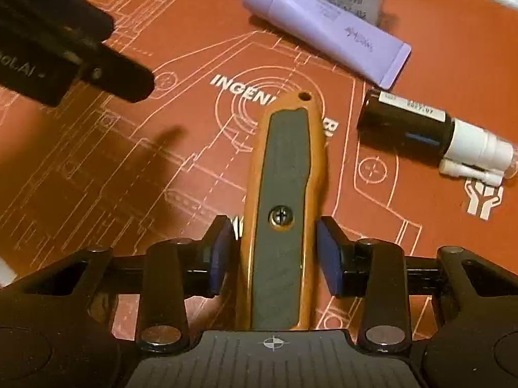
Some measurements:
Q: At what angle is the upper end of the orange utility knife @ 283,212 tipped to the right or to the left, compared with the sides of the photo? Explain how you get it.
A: Ends: upper 294,90; lower 270,332
Result: 6 deg to the right
